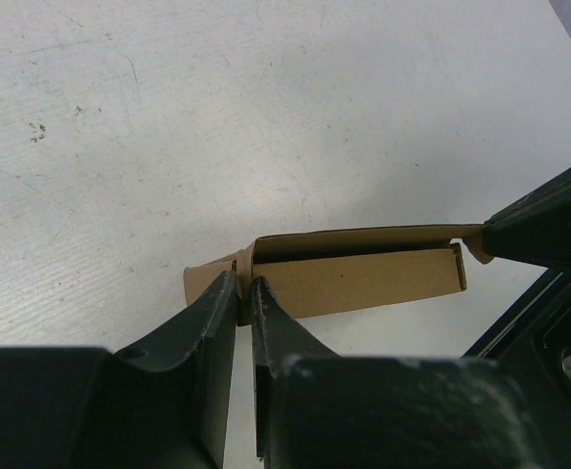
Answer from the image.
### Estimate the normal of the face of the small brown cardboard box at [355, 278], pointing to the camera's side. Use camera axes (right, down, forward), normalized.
x=0.44, y=-0.11, z=-0.89

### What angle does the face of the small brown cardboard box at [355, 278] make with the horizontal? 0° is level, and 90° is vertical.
8 deg.

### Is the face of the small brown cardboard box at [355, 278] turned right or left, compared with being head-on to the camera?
Right.

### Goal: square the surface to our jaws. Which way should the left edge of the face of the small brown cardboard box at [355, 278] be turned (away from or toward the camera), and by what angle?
Turn it 22 deg away from the camera.

